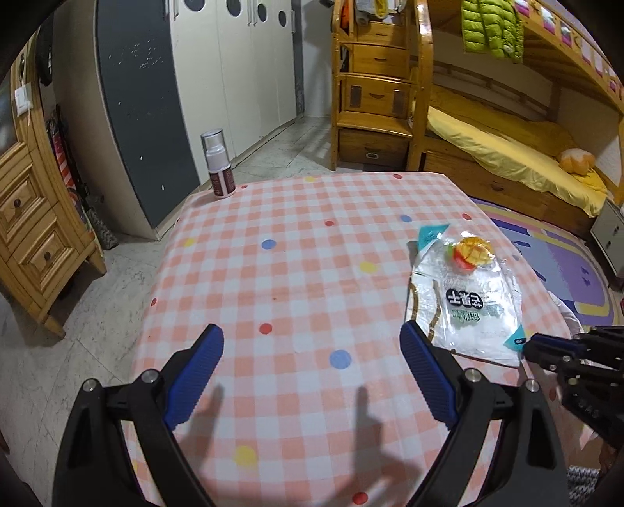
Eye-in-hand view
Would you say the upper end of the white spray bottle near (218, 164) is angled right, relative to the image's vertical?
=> No
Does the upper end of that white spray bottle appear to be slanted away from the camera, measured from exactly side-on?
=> No
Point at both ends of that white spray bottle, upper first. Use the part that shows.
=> (211, 131) and (226, 196)
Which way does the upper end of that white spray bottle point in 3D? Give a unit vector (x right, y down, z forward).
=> [-0.10, -0.81, -0.58]
